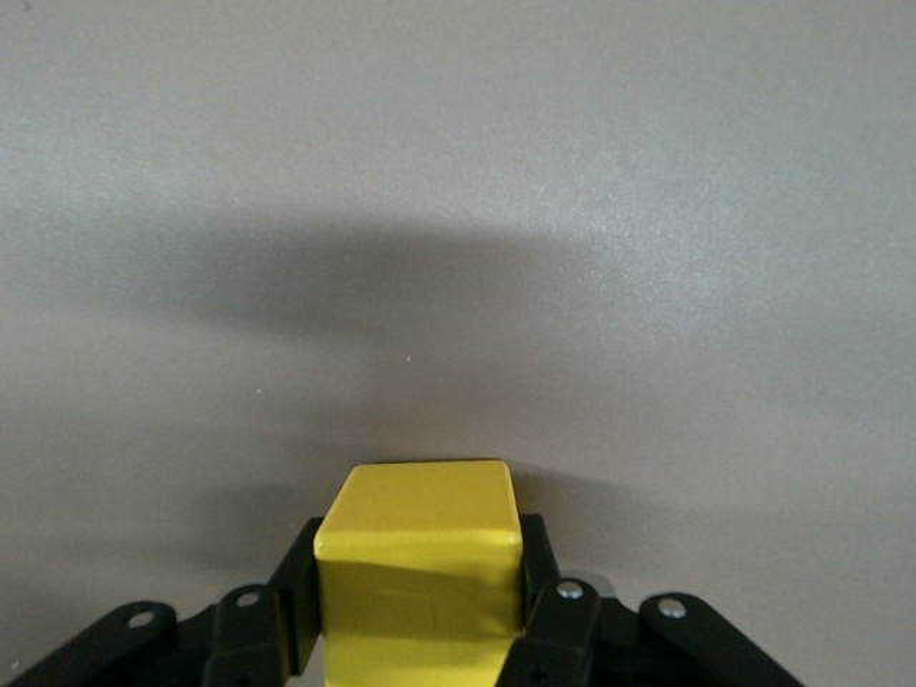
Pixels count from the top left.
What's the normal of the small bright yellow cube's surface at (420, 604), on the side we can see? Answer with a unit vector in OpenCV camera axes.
x=-0.01, y=0.11, z=-0.99
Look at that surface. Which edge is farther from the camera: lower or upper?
Lower.
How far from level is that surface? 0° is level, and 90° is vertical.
3°.
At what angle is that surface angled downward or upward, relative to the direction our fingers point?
0°.
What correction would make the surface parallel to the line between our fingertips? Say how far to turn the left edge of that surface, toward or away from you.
Turn it toward me by 1°.
